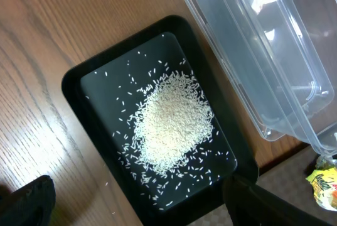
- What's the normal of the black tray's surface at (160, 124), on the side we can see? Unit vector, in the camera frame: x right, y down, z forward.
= (0.24, 0.11, -0.96)
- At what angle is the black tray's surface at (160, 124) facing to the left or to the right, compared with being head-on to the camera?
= right by 12 degrees
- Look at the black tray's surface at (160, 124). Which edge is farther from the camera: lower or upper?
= lower
